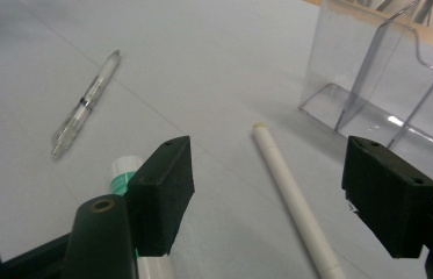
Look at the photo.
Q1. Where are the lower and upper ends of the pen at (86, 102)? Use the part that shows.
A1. (52, 157) and (119, 50)

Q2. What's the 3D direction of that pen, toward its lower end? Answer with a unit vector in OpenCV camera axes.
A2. [-0.12, 0.79, -0.60]

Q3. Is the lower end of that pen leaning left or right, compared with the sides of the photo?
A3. left

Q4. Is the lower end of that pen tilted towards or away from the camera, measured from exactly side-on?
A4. towards

